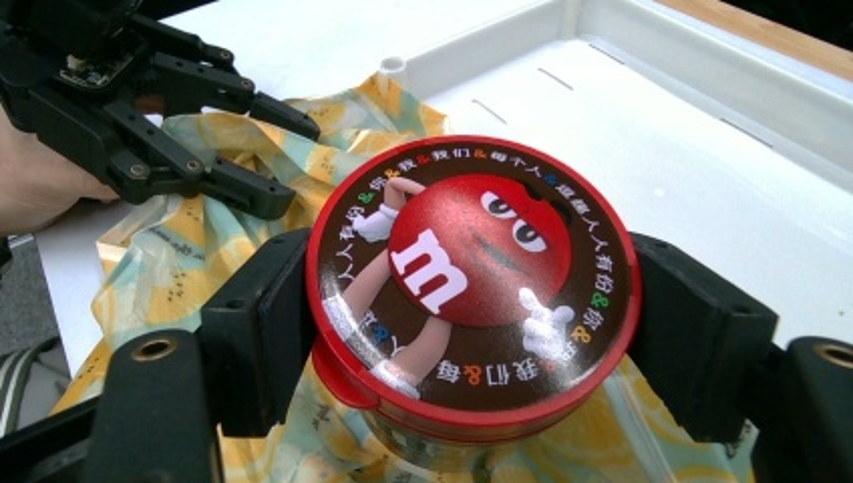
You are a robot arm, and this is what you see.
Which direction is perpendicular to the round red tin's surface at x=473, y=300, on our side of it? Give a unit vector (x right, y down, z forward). x=0.02, y=-0.52, z=-0.86
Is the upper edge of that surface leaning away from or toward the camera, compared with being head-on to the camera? Away.
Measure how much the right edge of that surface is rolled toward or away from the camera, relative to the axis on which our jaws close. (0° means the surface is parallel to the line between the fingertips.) 0°.
